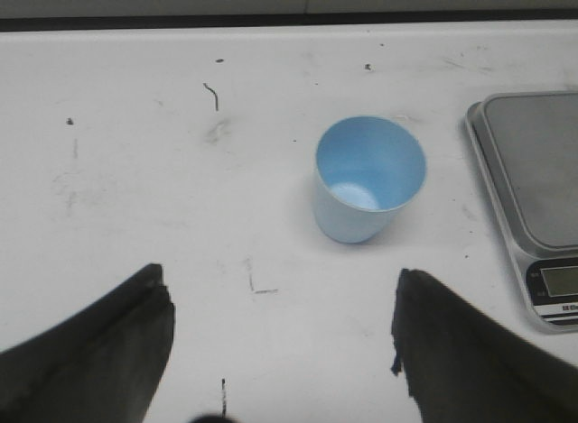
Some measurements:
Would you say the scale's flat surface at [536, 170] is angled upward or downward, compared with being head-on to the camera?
upward
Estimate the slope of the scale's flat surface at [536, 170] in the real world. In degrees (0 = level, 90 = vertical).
2°
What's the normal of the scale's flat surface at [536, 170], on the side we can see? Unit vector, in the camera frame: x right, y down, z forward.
x=0.03, y=-0.41, z=-0.91
